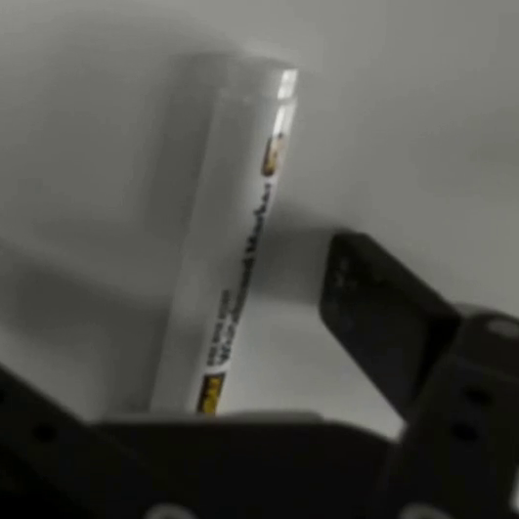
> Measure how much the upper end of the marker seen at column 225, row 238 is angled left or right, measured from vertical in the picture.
14° right.
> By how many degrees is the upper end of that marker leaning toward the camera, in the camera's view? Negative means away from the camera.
17
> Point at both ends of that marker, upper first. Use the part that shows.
column 269, row 59 and column 180, row 419
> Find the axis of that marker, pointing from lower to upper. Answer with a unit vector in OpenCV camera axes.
x=0.25, y=-0.93, z=-0.29
